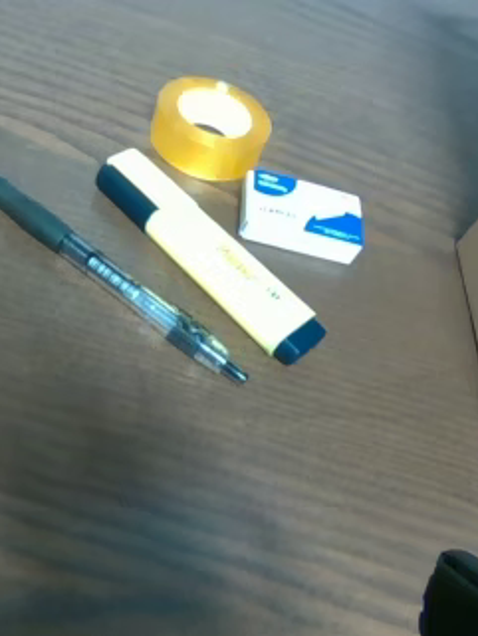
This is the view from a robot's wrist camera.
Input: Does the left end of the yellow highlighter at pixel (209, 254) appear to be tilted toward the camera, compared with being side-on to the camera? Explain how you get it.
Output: Ends: left (108, 159); right (309, 350)
Axis, right to left (right, down, forward): x=-0.70, y=-0.69, z=0.19
Result: No
